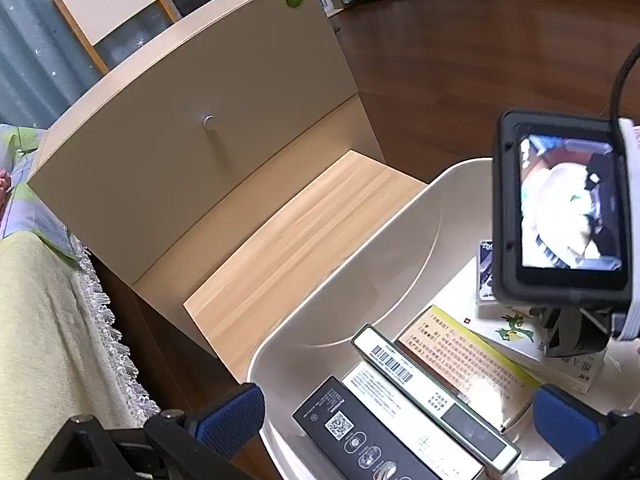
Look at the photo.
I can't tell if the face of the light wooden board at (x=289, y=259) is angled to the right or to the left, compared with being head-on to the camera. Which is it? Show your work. Normal (right, down, forward): (-0.39, -0.63, -0.68)
Result: left
